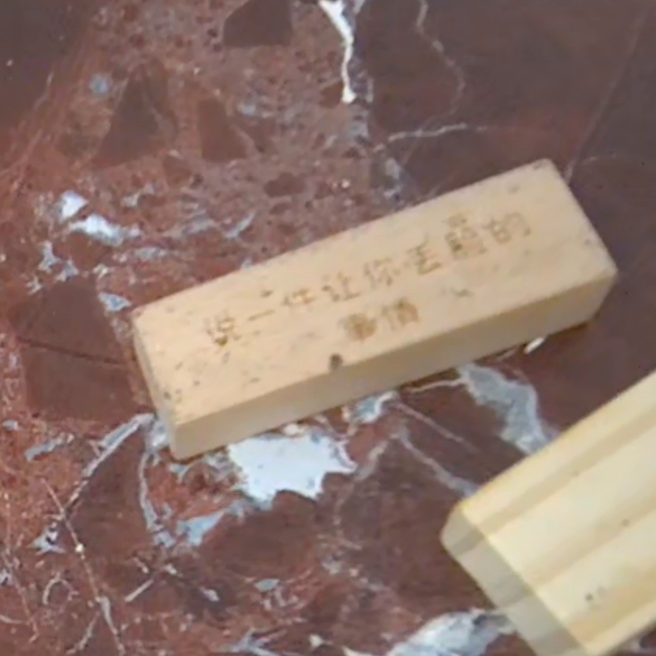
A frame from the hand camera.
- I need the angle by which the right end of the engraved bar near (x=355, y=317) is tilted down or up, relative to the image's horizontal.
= up by 21 degrees
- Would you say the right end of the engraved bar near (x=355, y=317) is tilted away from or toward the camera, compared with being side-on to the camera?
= away
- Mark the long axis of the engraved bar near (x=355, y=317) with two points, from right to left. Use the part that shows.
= (x=603, y=224) and (x=147, y=396)
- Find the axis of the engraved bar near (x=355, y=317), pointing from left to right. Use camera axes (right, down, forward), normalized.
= (0.91, -0.31, 0.29)
